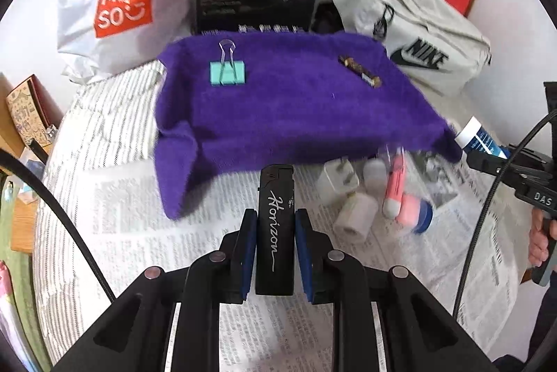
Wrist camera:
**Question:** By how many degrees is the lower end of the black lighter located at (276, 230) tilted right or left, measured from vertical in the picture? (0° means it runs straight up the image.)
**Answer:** 1° left

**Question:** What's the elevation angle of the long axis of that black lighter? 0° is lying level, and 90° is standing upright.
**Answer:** 6°

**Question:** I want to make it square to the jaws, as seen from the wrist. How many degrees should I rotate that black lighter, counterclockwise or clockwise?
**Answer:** turn it 1° counterclockwise

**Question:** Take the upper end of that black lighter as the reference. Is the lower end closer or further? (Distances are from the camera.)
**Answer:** closer

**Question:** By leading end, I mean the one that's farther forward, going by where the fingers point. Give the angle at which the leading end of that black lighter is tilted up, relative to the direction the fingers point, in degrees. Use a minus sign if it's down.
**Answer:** 46

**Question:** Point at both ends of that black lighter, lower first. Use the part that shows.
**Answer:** (275, 296) and (276, 164)

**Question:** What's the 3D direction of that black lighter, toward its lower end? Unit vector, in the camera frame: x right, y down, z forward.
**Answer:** (-0.01, 0.93, -0.37)

